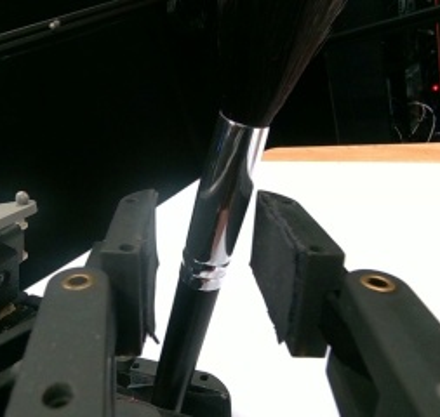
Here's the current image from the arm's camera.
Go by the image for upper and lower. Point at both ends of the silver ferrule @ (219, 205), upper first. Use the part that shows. (242, 120) and (197, 289)
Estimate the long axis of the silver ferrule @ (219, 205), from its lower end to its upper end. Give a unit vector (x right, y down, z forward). (0.24, -0.90, -0.36)
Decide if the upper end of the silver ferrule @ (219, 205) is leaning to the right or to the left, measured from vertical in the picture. right
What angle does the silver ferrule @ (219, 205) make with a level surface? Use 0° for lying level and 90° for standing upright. 58 degrees
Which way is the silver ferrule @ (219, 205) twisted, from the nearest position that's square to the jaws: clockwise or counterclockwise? CW
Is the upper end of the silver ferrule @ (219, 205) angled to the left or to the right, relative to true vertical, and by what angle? 32 degrees right
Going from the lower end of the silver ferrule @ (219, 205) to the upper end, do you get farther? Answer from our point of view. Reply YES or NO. NO
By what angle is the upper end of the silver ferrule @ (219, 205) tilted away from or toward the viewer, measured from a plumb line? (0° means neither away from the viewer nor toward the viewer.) 2 degrees toward
